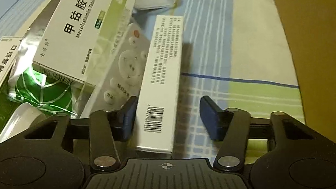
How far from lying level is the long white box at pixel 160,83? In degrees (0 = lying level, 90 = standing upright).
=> 4 deg
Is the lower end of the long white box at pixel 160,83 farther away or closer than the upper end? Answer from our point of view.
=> closer
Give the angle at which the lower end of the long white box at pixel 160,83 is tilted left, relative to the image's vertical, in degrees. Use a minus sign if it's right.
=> 8
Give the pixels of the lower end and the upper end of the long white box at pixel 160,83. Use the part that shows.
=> 151,152 and 170,14
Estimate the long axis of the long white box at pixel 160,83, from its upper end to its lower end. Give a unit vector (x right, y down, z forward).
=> [-0.09, 0.84, -0.54]
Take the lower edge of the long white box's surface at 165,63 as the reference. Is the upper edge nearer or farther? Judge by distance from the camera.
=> farther
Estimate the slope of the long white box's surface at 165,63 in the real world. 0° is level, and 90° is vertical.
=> 1 deg
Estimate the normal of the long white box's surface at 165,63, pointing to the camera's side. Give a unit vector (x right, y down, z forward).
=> [-0.02, -0.50, -0.86]
